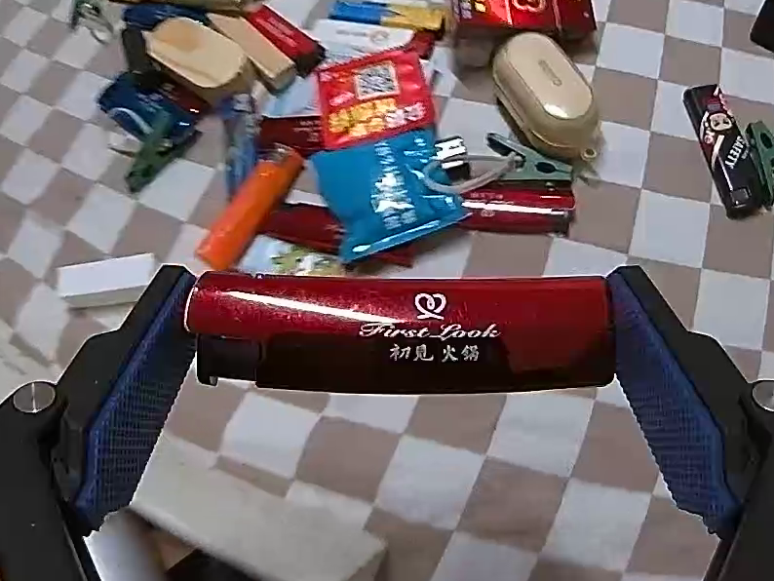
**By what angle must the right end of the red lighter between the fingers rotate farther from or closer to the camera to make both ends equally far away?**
Turn it 5° closer to the camera

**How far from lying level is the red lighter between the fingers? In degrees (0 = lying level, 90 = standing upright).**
12°

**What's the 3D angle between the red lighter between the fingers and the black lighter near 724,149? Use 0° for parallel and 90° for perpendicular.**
84°

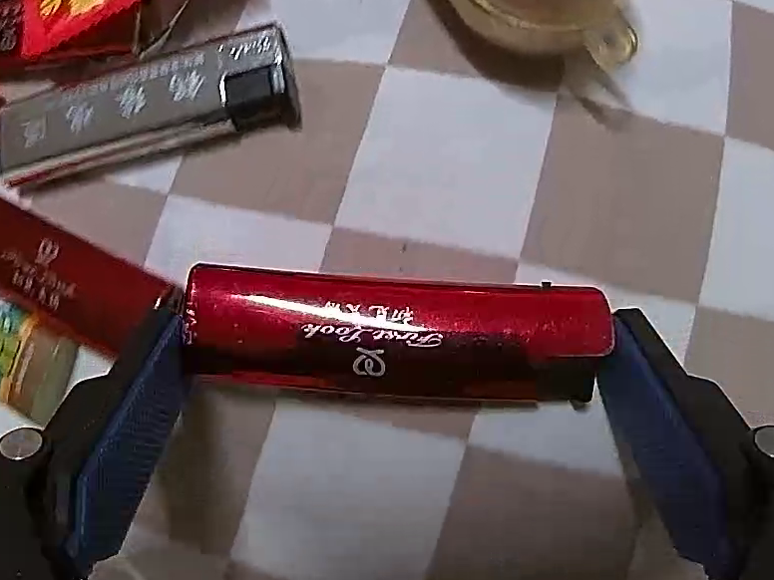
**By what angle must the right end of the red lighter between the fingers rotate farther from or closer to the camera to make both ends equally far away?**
Turn it 2° farther from the camera

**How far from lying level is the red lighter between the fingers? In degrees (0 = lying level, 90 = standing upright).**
4°

